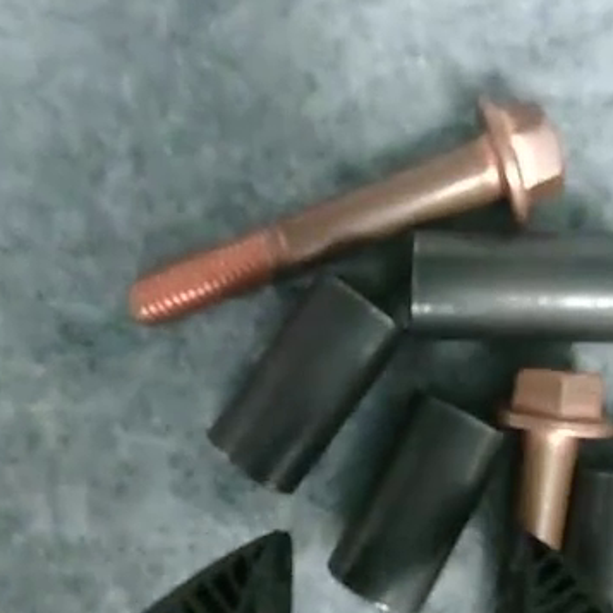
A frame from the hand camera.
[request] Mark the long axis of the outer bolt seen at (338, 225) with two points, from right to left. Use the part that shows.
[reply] (558, 140) and (127, 305)
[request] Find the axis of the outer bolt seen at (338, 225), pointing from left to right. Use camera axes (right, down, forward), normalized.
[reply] (0.92, -0.33, -0.21)
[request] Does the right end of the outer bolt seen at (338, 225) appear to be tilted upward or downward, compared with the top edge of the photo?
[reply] Upward
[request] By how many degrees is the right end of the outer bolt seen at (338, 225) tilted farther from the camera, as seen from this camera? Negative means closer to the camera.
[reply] -8
